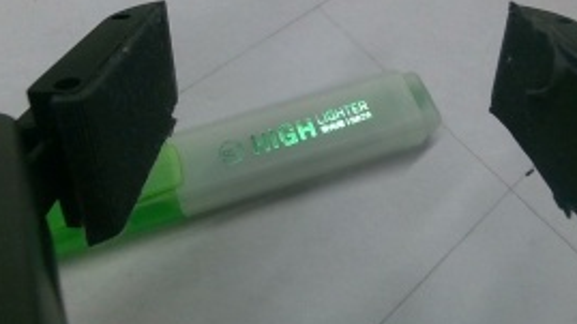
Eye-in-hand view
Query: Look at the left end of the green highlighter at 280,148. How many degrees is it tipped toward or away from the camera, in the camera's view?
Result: 6 degrees toward the camera
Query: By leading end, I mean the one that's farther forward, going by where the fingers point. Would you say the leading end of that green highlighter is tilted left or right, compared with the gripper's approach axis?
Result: right
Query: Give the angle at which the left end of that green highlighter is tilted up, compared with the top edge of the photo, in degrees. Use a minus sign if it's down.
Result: -17
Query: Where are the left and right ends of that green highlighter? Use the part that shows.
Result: 116,199 and 434,100
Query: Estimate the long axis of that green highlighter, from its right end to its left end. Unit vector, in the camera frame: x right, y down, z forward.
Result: [-0.95, 0.30, -0.11]
